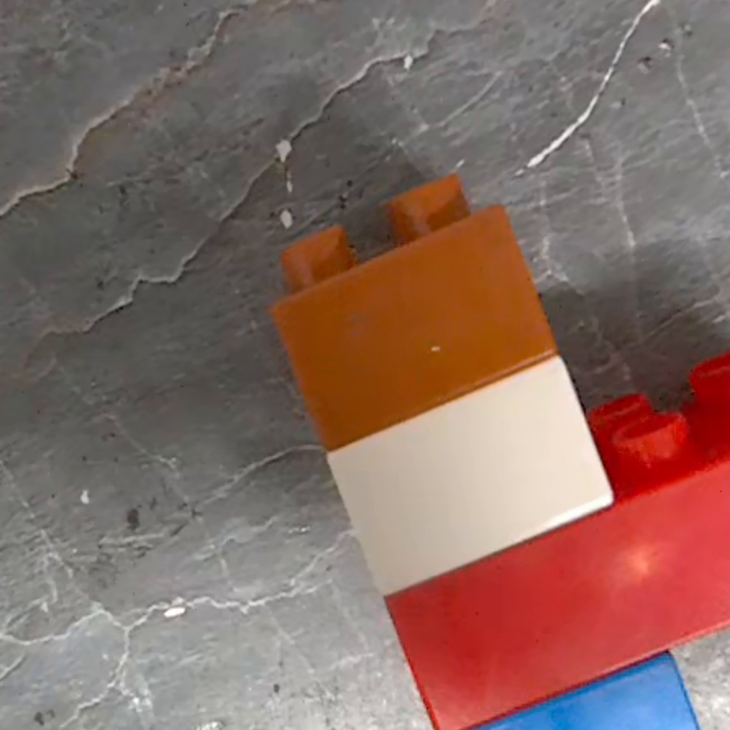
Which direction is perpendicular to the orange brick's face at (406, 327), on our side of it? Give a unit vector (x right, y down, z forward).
[0.01, 0.09, -1.00]
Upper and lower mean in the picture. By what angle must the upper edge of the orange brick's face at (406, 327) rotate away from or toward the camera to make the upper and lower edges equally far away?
Turn it away from the camera by 4°.
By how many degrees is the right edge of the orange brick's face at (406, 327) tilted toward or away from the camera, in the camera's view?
Away by 3°.
